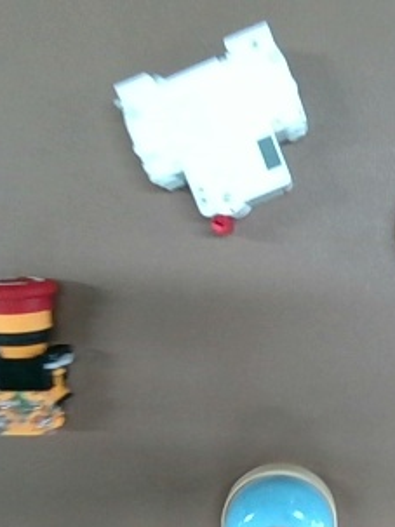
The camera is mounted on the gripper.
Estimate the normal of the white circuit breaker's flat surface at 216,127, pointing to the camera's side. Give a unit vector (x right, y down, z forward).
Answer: (-0.16, 0.02, -0.99)
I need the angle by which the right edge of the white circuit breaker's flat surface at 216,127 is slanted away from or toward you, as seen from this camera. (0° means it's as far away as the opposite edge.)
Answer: 7 degrees toward me
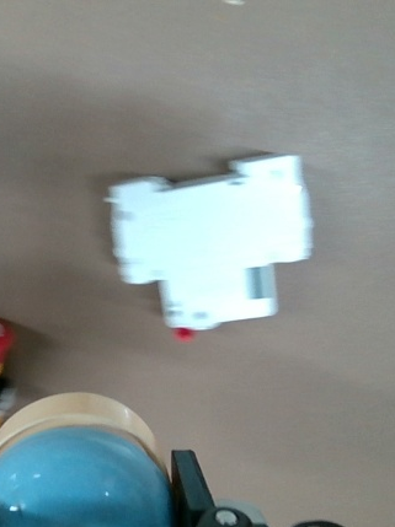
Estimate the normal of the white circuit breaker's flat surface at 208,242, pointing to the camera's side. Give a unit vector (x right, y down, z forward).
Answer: (0.06, 0.25, -0.97)
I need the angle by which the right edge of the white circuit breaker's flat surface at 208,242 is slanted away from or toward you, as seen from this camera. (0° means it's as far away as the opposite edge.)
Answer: 5 degrees away from me
